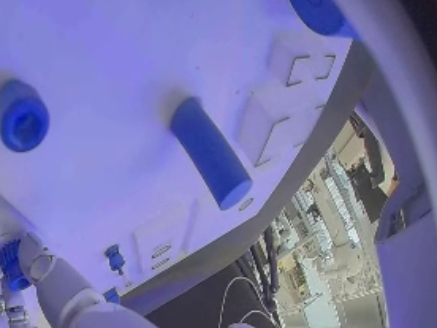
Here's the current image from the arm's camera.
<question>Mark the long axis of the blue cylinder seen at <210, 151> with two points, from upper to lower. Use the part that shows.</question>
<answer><178, 104> and <238, 202></answer>
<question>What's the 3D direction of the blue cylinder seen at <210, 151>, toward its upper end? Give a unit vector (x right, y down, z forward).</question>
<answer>(-0.54, -0.76, 0.36)</answer>
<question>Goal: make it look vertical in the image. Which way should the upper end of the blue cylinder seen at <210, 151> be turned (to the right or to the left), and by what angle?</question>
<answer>Turn it 31° right</answer>
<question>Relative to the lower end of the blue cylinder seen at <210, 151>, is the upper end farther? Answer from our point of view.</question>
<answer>Yes</answer>
